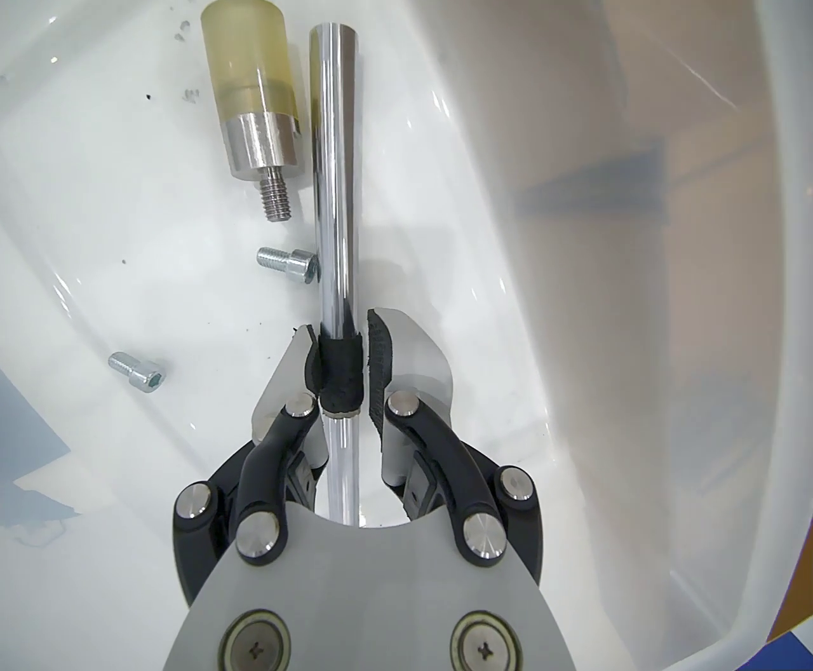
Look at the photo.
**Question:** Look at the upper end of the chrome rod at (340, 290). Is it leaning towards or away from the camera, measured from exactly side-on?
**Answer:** towards

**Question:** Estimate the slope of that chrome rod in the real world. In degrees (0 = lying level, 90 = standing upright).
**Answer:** 4°

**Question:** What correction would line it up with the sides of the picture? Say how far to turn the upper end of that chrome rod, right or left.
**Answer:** turn it right by 2°

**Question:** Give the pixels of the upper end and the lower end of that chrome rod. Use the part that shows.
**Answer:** (331, 22) and (347, 525)

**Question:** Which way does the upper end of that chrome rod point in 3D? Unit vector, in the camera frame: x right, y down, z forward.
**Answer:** x=0.02, y=-0.95, z=-0.30

